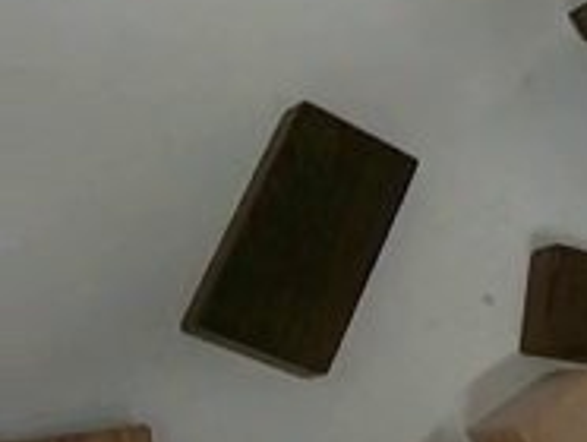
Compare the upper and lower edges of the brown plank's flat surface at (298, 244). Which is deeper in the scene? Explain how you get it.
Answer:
Normal (right, down, forward): (0.29, -0.16, -0.94)
Result: Upper.
